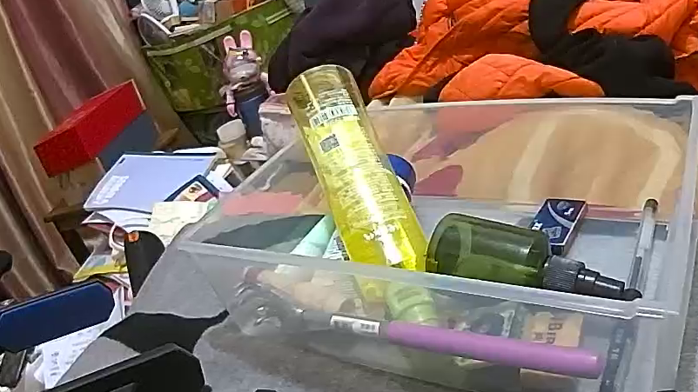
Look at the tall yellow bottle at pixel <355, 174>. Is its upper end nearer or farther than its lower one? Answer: farther
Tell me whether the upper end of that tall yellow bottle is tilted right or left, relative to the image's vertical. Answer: left
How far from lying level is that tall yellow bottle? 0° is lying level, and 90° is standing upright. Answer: 22 deg
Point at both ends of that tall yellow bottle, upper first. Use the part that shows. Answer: <314, 68> and <398, 280>
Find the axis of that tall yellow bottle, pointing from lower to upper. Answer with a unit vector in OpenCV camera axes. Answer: x=-0.28, y=-0.72, z=0.63
